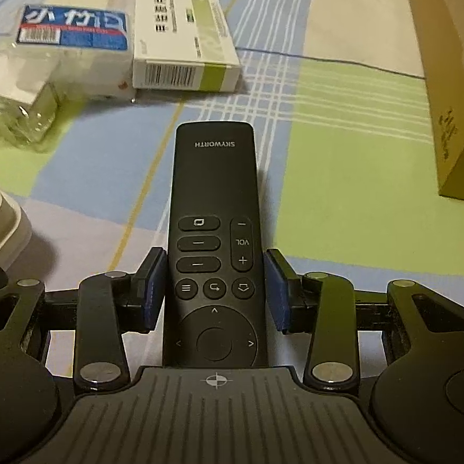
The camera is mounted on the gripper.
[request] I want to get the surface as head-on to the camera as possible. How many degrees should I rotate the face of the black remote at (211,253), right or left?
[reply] Turn it left by 1 degree
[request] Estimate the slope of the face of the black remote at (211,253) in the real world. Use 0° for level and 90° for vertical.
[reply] 3 degrees
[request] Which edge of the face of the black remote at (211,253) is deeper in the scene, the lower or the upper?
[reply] The upper edge
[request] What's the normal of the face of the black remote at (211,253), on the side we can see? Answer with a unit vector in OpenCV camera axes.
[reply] (0.05, -0.50, -0.87)
